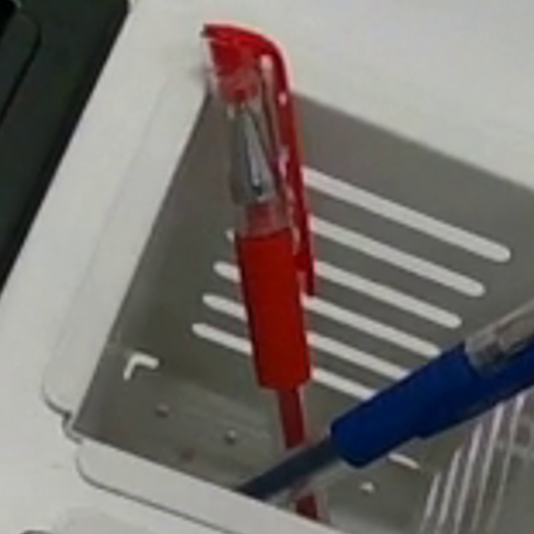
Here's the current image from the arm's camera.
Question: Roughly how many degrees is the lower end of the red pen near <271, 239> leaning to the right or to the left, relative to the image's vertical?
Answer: Right by 5°

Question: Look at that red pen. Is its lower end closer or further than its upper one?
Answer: Further

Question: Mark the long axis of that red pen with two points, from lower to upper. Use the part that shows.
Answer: <291, 449> and <250, 20>

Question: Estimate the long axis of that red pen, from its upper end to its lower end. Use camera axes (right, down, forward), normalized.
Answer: (0.09, 0.94, 0.31)

